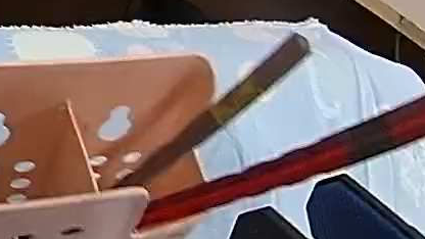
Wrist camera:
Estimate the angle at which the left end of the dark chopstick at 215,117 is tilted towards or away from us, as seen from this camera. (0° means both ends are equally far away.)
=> away by 26°
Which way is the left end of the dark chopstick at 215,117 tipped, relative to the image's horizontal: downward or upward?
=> down
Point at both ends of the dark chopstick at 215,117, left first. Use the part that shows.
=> 119,190 and 306,39
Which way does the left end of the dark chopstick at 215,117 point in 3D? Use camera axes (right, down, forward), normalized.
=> (-0.72, 0.54, 0.44)
